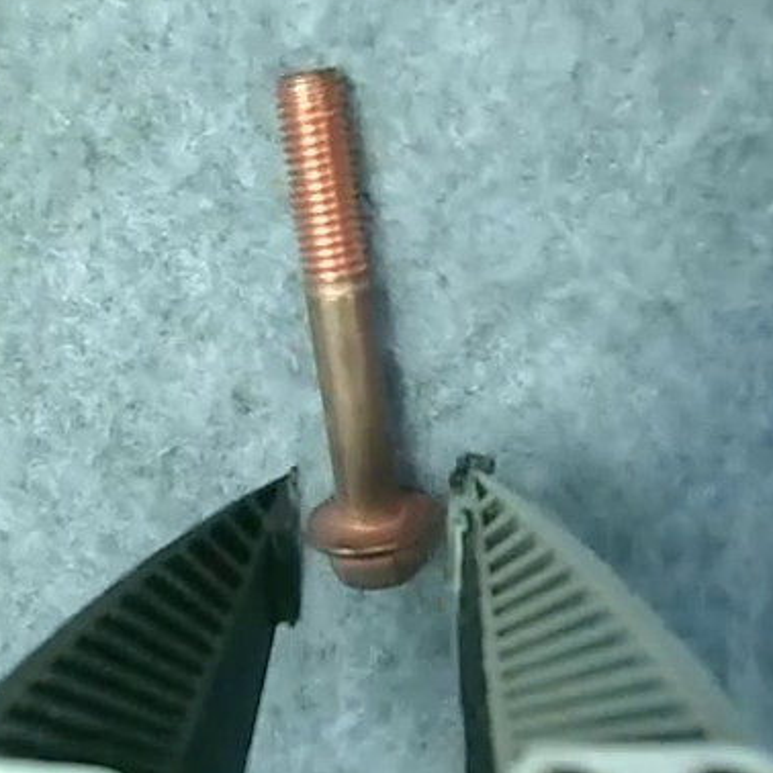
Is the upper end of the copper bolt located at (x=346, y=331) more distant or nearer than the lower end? Nearer.
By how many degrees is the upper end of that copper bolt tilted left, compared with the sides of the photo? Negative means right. 8
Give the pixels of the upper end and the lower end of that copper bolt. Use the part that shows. (x=308, y=69) and (x=384, y=587)
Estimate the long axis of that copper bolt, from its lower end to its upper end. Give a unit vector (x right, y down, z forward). [-0.13, -0.94, -0.30]
